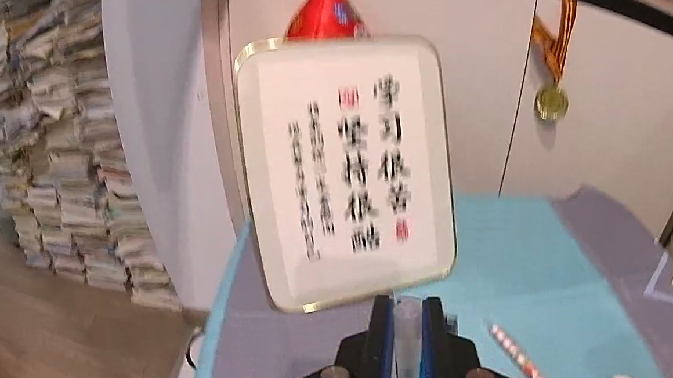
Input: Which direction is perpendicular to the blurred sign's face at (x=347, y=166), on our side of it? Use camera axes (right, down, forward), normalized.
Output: [0.19, 0.08, -0.98]
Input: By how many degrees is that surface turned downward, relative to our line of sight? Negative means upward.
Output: 1
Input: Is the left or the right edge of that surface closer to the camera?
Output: left
